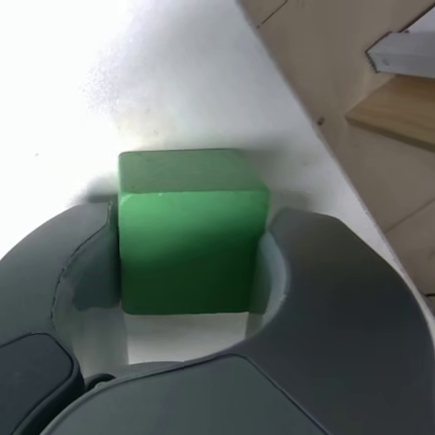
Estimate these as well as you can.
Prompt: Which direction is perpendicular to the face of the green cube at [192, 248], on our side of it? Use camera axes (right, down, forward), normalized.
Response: x=0.18, y=0.37, z=-0.91

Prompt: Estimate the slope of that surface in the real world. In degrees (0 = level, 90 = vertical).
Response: 5°

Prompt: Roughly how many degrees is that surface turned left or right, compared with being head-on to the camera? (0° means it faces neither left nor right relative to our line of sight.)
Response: 8° right

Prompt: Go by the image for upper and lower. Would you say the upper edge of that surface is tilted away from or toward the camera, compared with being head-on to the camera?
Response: toward

